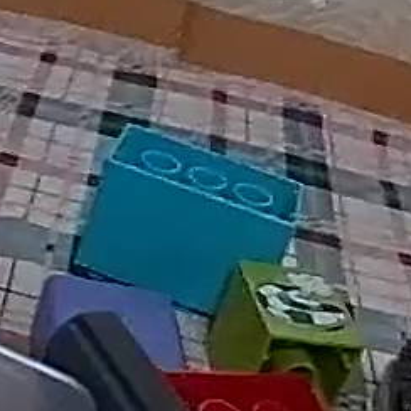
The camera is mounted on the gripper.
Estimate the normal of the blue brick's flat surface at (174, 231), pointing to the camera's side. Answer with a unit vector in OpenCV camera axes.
x=-0.13, y=0.39, z=-0.91

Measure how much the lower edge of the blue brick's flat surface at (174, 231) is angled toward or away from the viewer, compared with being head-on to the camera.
25 degrees away from the viewer

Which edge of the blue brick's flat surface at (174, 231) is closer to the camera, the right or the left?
The right edge

